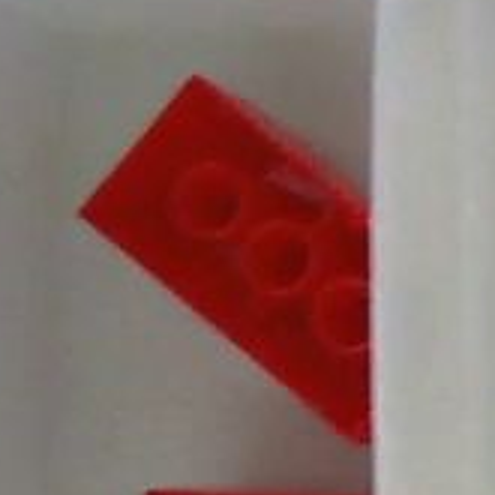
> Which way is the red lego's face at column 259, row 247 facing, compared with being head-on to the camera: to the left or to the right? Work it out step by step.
Normal (right, down, forward): x=-0.51, y=-0.11, z=-0.85
Result: left
